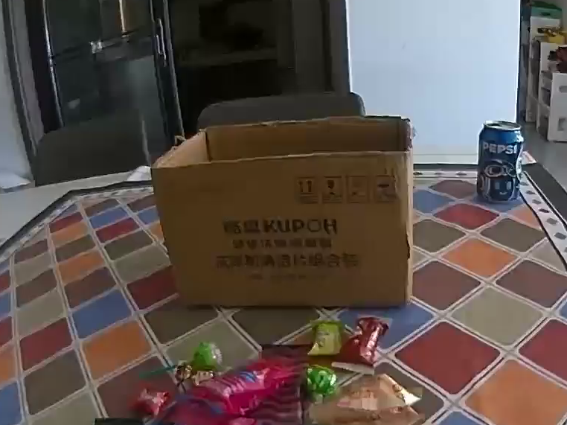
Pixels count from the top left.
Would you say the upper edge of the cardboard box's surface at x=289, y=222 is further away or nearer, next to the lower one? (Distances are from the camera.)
nearer

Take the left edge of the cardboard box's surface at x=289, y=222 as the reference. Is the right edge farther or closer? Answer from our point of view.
closer

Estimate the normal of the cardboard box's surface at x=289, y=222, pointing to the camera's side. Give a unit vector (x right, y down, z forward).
[-0.22, 0.43, -0.88]

